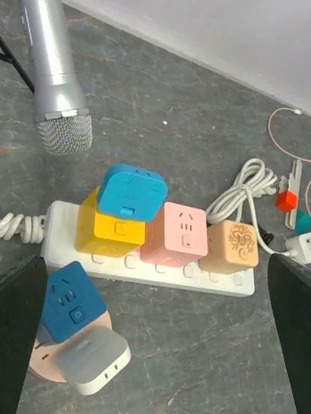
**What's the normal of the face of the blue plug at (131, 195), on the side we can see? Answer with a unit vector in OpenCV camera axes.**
x=0.21, y=0.60, z=-0.77

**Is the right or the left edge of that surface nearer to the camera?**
The left edge

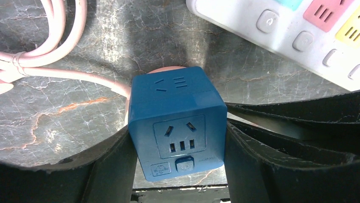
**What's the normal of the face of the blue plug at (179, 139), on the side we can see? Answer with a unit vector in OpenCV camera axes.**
x=0.14, y=0.48, z=-0.86

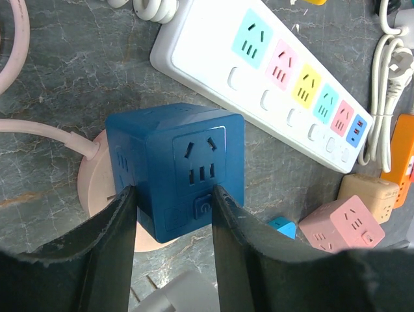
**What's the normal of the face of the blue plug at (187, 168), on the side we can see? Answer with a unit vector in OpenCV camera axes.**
x=0.59, y=0.25, z=-0.77

